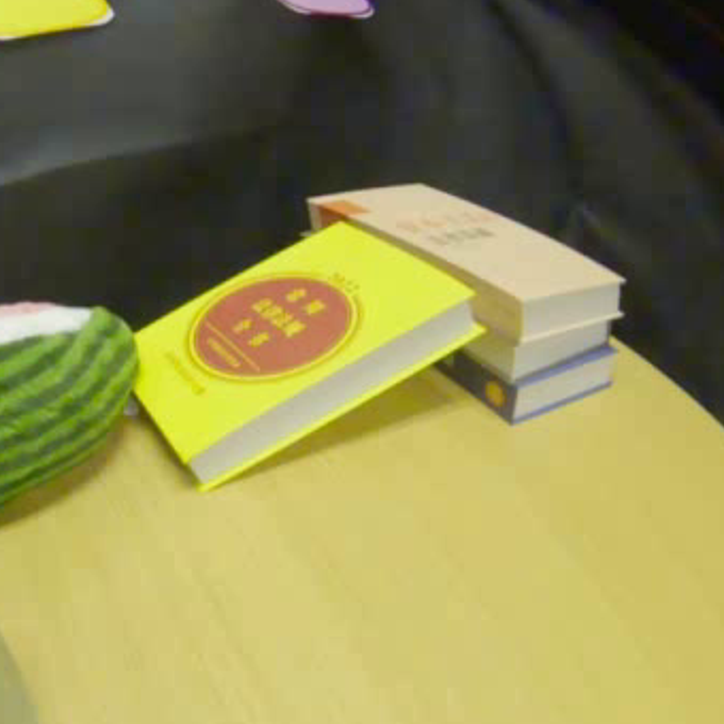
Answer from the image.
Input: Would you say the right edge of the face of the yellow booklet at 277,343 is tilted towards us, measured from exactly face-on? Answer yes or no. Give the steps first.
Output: Normal (right, down, forward): (-0.17, -0.72, -0.67)
Result: yes
